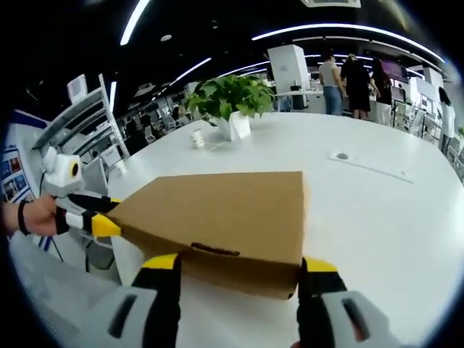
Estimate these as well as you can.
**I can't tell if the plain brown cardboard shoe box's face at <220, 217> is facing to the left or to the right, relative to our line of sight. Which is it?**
to the left

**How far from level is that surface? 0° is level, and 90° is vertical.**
7 degrees

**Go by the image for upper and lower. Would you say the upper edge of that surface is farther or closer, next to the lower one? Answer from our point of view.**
farther

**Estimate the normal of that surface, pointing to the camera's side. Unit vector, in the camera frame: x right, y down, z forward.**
x=-0.20, y=-0.90, z=-0.39

